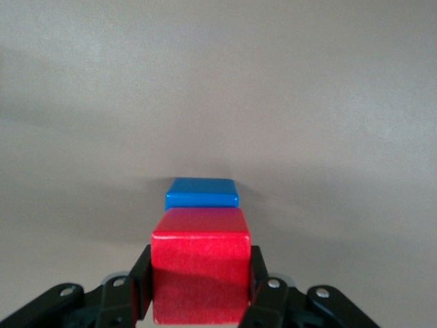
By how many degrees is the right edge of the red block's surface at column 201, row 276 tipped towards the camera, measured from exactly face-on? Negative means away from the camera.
3

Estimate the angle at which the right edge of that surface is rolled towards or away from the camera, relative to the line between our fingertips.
1° away

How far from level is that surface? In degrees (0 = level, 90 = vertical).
7°

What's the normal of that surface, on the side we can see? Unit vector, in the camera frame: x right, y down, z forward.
x=0.01, y=0.06, z=-1.00

